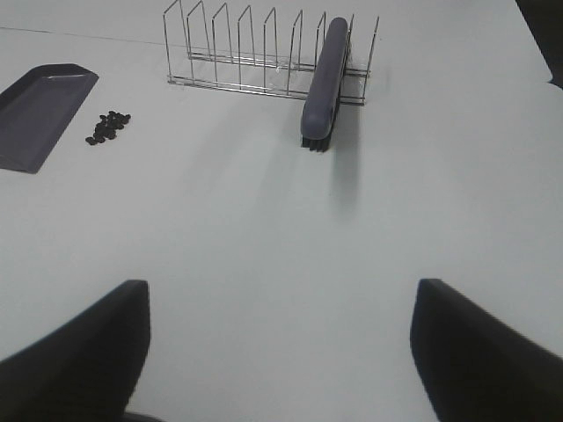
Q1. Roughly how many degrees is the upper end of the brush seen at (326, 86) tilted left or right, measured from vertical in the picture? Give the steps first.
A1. Ends: upper (342, 17); lower (312, 150)
Result: Right by 13 degrees

